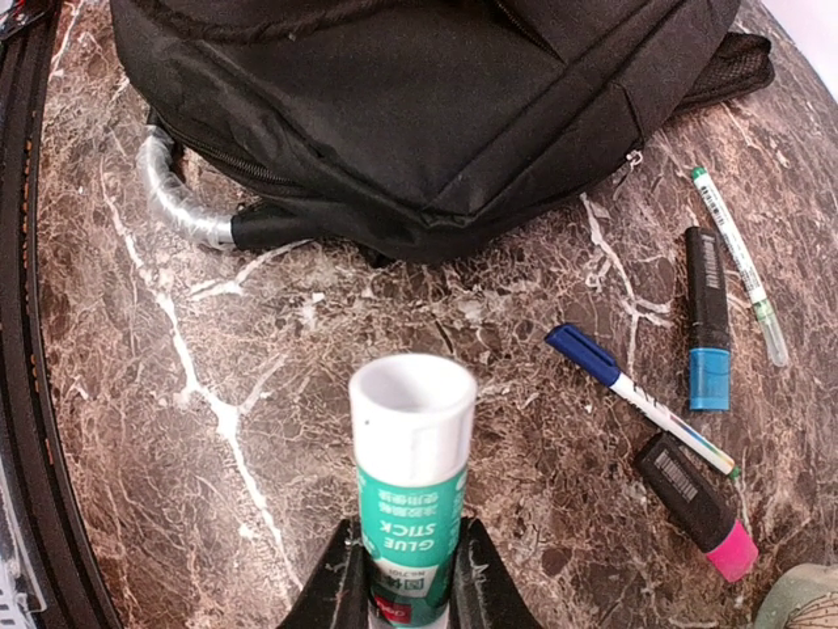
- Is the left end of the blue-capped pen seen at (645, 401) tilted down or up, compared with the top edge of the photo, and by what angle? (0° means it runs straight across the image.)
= Up by 39 degrees.
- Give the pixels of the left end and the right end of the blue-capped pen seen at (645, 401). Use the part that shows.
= (551, 329) and (737, 477)
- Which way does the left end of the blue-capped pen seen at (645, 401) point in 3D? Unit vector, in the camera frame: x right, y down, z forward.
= [-0.80, -0.59, 0.10]
